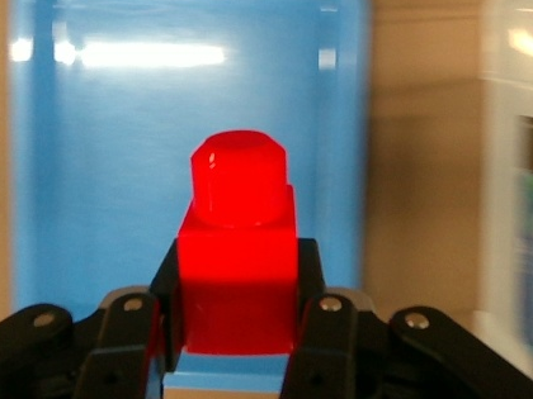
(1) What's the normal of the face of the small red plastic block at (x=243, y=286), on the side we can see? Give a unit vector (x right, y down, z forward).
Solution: (0.00, 0.31, -0.95)
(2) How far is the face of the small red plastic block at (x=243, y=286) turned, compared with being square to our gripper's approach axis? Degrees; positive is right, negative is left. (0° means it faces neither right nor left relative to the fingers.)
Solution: 1
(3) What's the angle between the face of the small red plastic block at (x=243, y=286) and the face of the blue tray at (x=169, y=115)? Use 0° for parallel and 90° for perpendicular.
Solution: 3°.
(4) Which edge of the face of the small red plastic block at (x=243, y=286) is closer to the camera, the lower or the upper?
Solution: Upper.
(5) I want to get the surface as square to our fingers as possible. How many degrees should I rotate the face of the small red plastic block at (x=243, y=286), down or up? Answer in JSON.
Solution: {"turn": "up", "degrees": 2}
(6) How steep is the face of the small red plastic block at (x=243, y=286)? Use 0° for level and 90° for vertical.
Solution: 3°.
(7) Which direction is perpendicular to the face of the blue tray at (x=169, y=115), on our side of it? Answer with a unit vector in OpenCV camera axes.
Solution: (-0.03, 0.27, -0.96)
